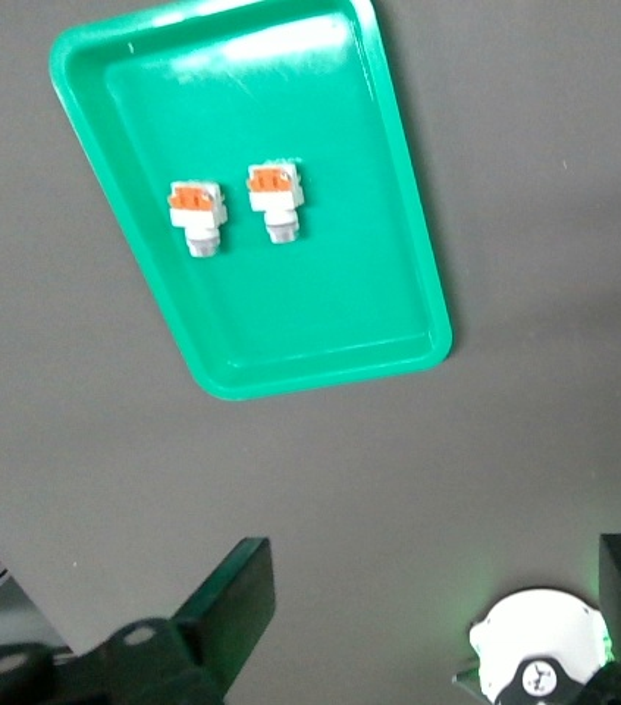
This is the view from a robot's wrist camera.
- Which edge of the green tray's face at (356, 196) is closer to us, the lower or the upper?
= Upper.
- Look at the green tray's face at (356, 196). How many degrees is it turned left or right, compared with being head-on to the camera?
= Left by 14 degrees.
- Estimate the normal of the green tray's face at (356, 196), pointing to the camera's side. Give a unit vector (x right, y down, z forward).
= x=-0.30, y=0.43, z=-0.85
